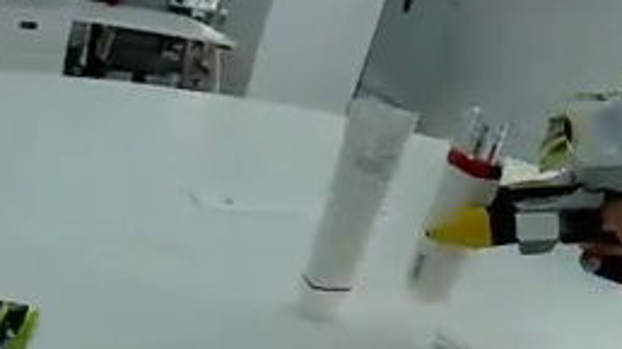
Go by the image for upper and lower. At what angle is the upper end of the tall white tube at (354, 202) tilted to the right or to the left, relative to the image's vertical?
19° to the right

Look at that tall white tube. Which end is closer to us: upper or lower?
the upper end

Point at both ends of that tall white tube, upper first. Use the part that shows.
(388, 104) and (319, 301)

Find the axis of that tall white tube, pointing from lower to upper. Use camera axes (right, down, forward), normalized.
(0.29, -0.93, -0.22)

